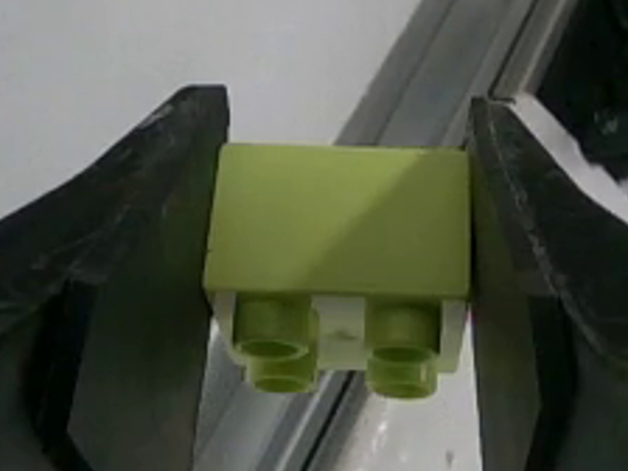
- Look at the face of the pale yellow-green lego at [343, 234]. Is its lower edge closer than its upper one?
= yes
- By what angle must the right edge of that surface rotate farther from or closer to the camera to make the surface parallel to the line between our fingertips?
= 0°
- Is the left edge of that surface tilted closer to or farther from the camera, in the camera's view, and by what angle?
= farther from the camera by 2°
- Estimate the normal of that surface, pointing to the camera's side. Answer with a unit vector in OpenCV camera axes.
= (-0.06, -0.27, -0.96)
